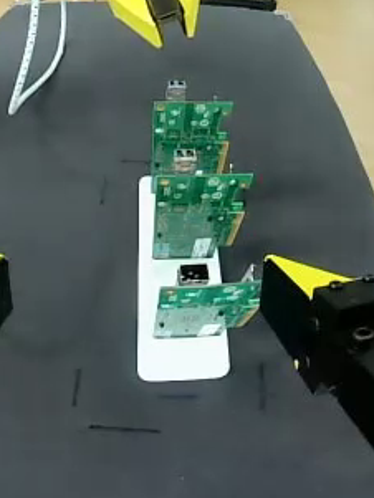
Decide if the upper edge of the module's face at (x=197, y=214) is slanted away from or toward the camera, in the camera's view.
Toward.
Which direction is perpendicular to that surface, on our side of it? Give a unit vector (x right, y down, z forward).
(0.05, 0.88, -0.46)
